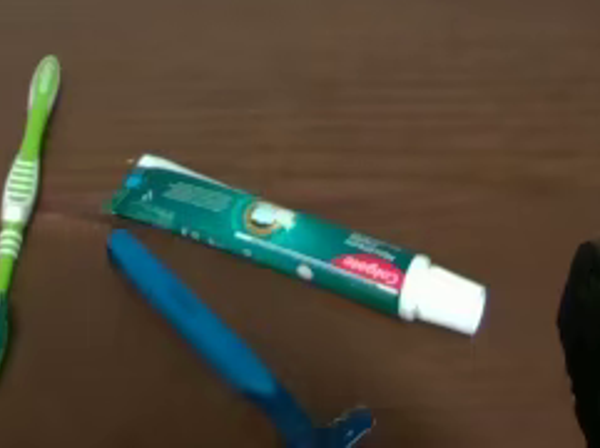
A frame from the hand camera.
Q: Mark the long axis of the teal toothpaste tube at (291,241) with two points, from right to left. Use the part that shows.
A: (482,313) and (119,176)
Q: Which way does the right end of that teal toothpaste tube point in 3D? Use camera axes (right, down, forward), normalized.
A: [0.89, 0.30, -0.34]
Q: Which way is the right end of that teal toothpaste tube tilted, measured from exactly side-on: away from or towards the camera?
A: towards
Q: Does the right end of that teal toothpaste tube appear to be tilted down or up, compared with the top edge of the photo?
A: down
